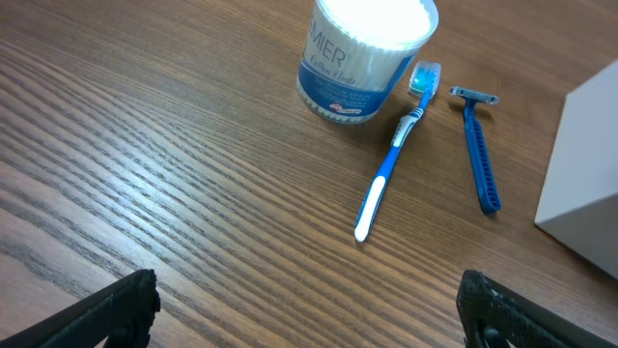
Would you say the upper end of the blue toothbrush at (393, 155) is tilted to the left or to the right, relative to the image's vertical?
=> Right
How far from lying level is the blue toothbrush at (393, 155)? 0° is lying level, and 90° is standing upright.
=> 0 degrees
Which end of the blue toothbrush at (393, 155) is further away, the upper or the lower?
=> Upper
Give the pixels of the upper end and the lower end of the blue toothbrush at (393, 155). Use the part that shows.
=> (436, 62) and (354, 239)
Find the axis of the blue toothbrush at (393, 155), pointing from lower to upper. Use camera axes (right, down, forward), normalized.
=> (0.46, -0.73, 0.51)
